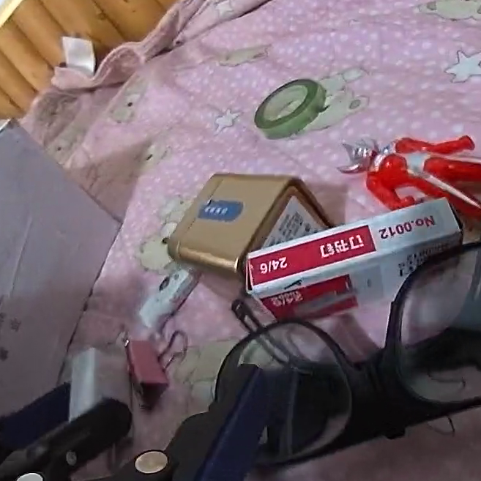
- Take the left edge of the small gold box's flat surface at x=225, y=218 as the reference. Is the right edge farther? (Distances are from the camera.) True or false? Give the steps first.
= Normal (right, down, forward): [-0.60, -0.52, -0.61]
Result: false
